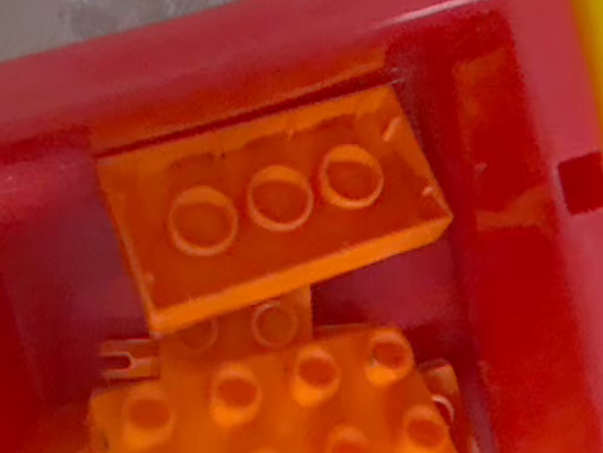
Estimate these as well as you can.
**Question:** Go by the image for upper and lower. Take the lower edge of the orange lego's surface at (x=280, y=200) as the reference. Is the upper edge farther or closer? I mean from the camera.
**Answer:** farther

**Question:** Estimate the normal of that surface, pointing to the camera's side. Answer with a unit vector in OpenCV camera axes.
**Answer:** x=0.06, y=-0.41, z=-0.91

